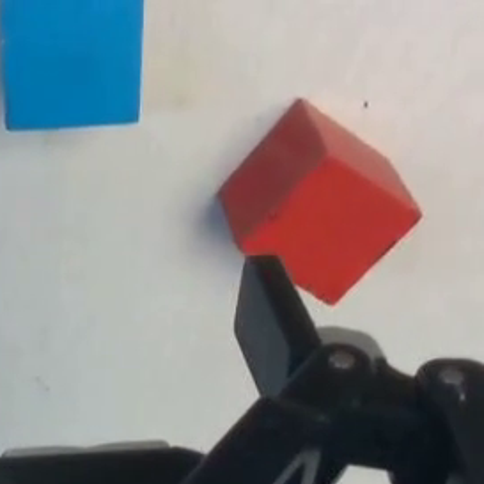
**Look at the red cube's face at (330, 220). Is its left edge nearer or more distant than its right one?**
nearer

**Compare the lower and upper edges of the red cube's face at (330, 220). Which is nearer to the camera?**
upper

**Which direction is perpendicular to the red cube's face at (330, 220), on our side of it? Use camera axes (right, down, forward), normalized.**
x=0.15, y=0.51, z=-0.84

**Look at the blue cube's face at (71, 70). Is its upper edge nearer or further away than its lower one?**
nearer

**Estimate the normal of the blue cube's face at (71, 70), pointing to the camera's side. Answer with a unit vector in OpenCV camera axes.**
x=0.16, y=0.50, z=-0.85

